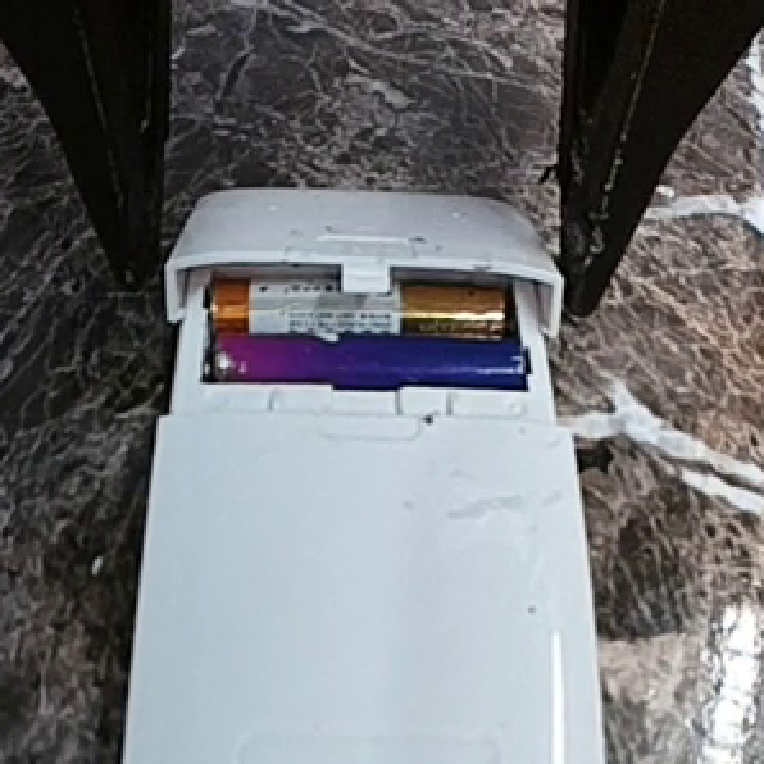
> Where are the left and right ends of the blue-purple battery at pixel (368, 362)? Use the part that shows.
(211, 359) and (525, 370)
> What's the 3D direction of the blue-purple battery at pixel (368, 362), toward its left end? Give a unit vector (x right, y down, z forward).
x=-1.00, y=-0.03, z=-0.03
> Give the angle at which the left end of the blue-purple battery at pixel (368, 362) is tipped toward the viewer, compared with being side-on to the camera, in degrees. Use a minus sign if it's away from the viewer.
1
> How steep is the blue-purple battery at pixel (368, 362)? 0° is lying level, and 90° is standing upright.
1°
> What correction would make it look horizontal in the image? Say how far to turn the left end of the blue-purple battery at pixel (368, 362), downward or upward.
turn it 2° down
